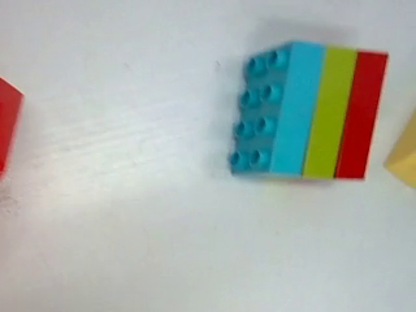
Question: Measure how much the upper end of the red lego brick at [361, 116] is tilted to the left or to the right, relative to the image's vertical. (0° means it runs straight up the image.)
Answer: 10 degrees to the right.

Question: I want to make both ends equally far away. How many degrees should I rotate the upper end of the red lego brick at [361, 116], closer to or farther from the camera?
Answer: Turn it 7 degrees closer to the camera.

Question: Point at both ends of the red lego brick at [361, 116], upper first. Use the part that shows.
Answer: [373, 49] and [350, 177]

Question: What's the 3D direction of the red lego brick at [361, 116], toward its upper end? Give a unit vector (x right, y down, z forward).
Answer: (0.04, -1.00, 0.07)

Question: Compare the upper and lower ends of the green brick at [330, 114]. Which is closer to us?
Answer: The lower end.

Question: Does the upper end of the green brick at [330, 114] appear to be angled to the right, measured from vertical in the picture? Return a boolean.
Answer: True

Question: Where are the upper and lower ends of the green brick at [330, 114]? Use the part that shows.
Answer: [343, 45] and [318, 177]

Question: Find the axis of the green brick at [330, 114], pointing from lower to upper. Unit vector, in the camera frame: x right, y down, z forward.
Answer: (0.08, -0.99, 0.10)

